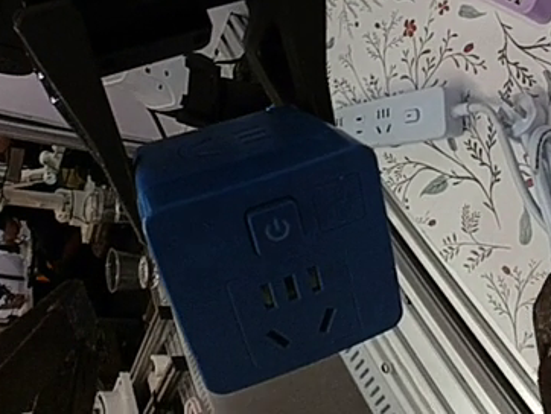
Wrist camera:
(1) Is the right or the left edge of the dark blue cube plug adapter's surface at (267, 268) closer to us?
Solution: left
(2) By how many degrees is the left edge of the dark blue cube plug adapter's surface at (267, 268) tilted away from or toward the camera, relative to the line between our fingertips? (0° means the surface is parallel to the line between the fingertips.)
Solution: toward by 20°
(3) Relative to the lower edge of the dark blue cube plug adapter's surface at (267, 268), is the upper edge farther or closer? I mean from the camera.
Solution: closer
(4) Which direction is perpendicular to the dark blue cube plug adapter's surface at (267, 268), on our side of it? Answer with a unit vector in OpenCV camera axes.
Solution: [0.28, 0.31, -0.91]
